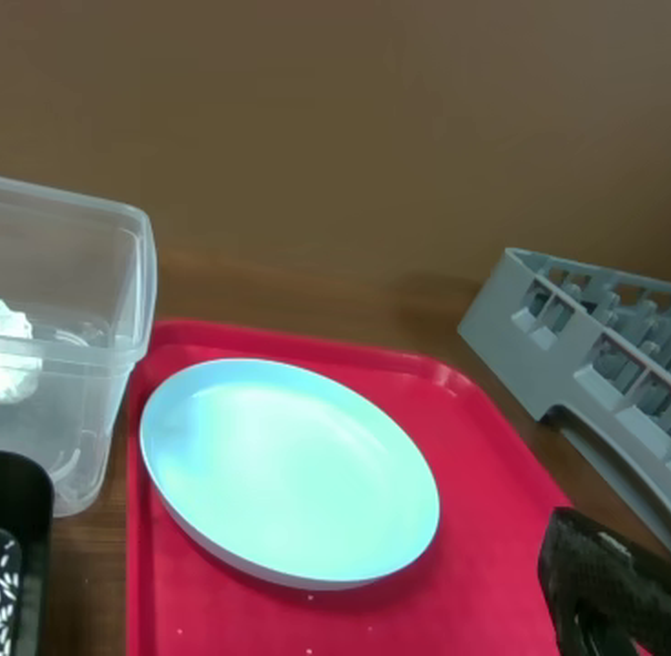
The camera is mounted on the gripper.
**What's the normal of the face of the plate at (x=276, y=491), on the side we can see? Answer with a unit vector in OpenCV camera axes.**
x=0.33, y=-0.83, z=-0.44

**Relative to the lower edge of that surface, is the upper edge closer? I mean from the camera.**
Nope

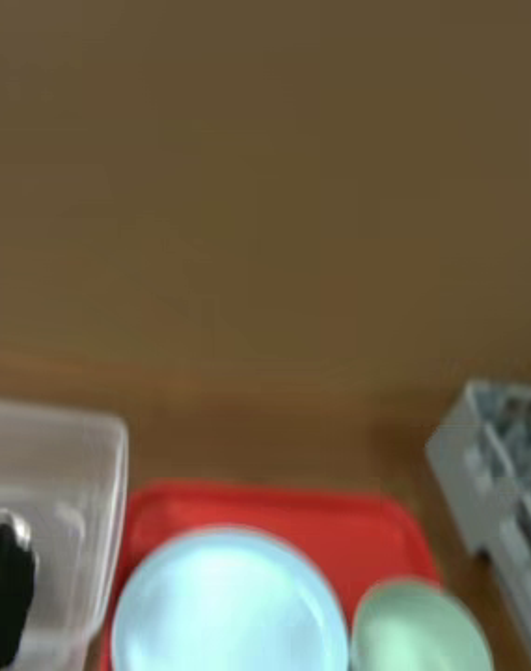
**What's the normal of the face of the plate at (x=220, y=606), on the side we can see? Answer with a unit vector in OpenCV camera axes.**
x=0.24, y=-0.76, z=-0.61

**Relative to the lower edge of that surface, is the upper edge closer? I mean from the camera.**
Nope

